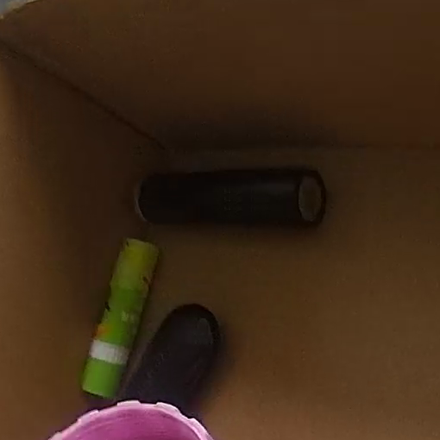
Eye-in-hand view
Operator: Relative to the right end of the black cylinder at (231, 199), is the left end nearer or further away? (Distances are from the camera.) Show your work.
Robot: Ends: left (136, 199); right (325, 203)
Axis, right to left (right, down, forward): (-0.79, -0.03, 0.62)
Result: Further away
